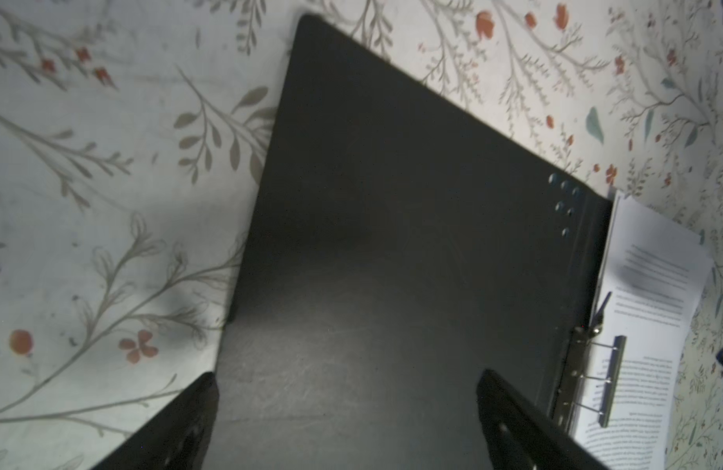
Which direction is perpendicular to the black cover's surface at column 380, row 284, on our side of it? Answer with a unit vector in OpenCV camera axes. [0.44, 0.10, -0.89]
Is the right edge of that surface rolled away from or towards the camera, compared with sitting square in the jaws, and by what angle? away by 22°
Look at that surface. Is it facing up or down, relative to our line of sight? down
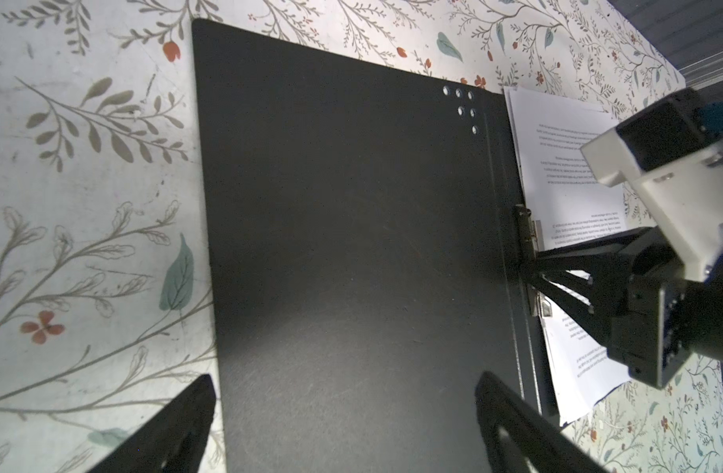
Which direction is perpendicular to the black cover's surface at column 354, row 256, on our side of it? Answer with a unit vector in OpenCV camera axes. [0.48, -0.10, -0.87]
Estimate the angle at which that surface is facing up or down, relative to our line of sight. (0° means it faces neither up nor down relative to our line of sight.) up by 3°
